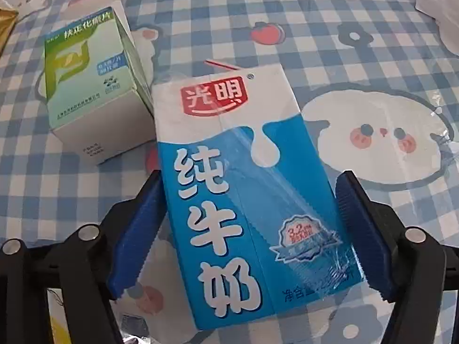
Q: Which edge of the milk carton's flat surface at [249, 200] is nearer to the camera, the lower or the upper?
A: lower
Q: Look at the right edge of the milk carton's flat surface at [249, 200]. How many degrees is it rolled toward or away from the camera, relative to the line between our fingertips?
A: away by 4°
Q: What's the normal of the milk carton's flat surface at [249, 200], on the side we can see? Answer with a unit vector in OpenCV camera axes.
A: x=0.00, y=-0.38, z=-0.93
